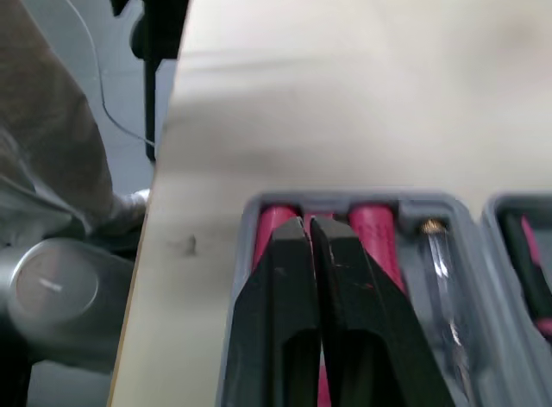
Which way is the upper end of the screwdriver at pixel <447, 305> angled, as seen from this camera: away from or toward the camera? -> Away.
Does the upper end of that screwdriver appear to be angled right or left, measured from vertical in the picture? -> Left.
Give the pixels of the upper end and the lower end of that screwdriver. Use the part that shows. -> <431, 219> and <466, 406>
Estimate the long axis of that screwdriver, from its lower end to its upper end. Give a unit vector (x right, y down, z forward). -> (0.12, -0.80, 0.59)
